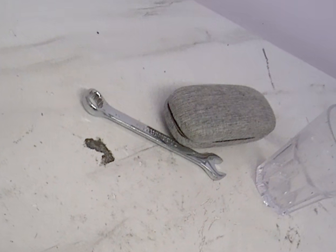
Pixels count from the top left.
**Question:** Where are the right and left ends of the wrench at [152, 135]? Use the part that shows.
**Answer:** [226, 173] and [79, 97]

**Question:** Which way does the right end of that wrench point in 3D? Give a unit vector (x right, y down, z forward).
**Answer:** [0.79, 0.41, 0.46]

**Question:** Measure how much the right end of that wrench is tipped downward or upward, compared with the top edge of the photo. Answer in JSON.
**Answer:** {"direction": "down", "degrees": 28}

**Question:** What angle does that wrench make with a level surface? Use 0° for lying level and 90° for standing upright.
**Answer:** 1°.

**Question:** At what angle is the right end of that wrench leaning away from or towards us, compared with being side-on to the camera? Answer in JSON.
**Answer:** {"direction": "away", "degrees": 27}

